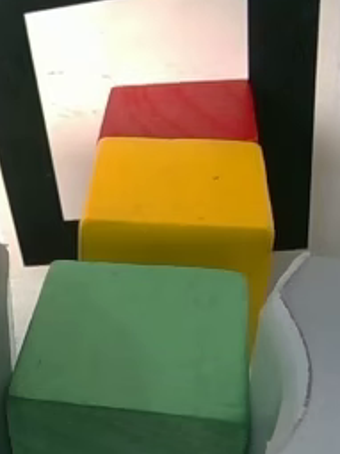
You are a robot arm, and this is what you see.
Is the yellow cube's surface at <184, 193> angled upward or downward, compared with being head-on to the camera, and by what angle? 58° up
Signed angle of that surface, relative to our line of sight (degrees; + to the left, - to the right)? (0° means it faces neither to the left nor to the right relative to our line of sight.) -4
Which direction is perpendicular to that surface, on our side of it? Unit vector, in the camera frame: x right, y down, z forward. [0.03, -0.82, -0.57]
